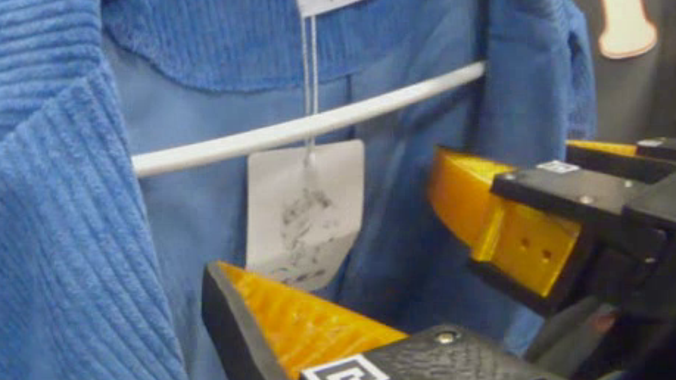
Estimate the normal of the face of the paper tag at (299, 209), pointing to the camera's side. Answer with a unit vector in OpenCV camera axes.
[0.56, 0.29, -0.78]
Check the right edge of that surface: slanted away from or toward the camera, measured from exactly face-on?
away
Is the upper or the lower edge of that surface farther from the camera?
lower
